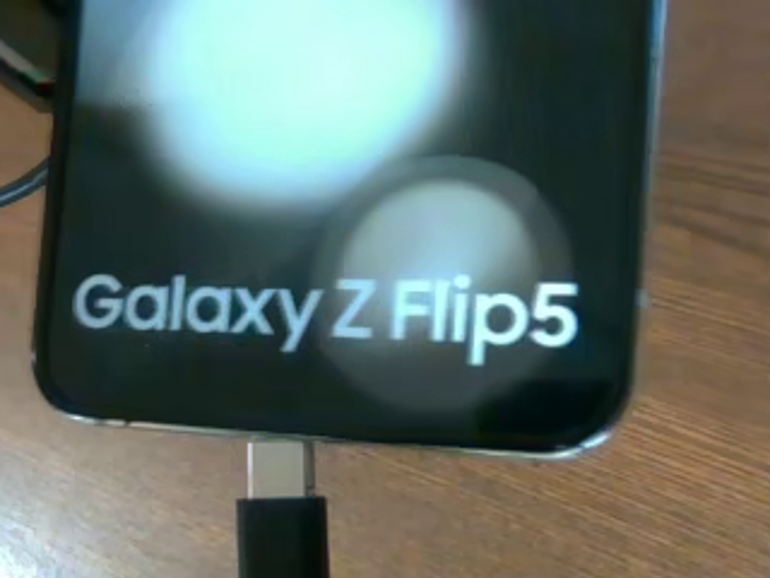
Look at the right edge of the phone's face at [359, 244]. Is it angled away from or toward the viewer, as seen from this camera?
Toward
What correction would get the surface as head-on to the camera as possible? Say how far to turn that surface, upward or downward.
Turn it 18 degrees down
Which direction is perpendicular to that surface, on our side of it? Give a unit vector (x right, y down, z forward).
x=-0.12, y=-0.26, z=-0.96
